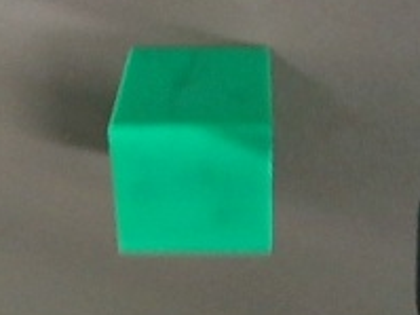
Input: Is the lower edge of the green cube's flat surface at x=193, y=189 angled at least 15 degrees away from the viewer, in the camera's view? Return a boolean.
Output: true
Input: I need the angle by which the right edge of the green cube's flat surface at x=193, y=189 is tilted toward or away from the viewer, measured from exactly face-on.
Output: toward by 5 degrees
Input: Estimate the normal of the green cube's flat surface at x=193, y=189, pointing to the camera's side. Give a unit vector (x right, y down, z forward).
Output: x=-0.06, y=0.54, z=-0.84
